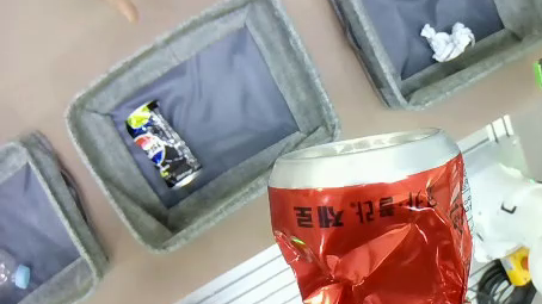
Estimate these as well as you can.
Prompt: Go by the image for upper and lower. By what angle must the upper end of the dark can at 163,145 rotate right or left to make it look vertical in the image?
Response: turn it right by 37°

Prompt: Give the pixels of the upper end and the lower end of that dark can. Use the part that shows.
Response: 136,109 and 190,181

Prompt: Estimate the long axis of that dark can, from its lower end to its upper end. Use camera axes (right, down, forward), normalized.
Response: x=-0.57, y=-0.79, z=-0.24

